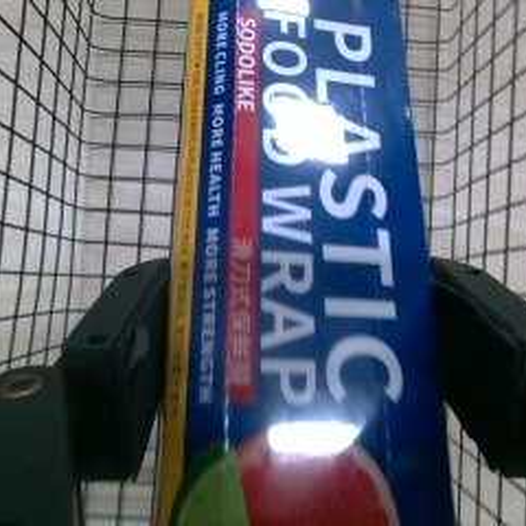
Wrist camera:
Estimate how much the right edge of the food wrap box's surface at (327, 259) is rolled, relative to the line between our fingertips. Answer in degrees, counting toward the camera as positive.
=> -8
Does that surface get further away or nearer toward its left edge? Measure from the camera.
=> nearer
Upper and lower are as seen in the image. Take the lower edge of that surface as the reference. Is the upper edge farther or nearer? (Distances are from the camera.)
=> farther
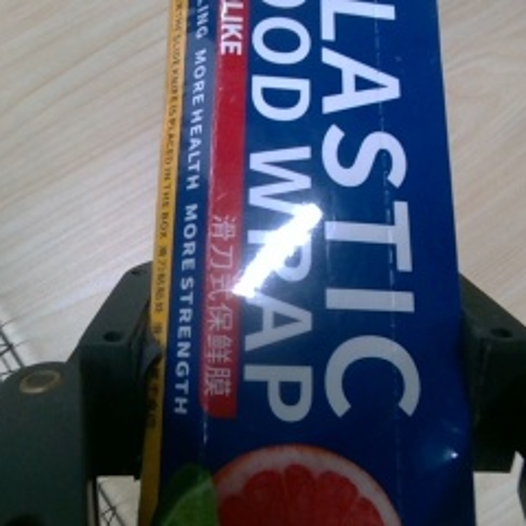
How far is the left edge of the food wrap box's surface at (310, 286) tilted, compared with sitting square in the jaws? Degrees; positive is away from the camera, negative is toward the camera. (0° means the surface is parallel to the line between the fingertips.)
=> -4
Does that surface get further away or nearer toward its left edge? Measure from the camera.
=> nearer
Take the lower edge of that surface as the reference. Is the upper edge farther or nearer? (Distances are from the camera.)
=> farther
